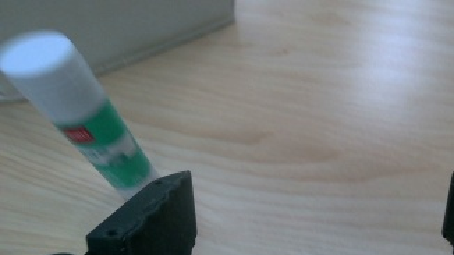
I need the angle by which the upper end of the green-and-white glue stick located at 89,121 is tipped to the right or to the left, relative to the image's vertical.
38° left
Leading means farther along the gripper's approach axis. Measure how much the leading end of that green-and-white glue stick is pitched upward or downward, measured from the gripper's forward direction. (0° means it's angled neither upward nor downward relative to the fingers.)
55° down
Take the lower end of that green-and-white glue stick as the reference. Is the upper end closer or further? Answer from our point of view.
Closer
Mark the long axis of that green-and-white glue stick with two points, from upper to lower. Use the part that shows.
20,35 and 142,189
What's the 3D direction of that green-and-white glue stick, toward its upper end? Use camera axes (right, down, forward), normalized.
(-0.19, -0.70, -0.69)
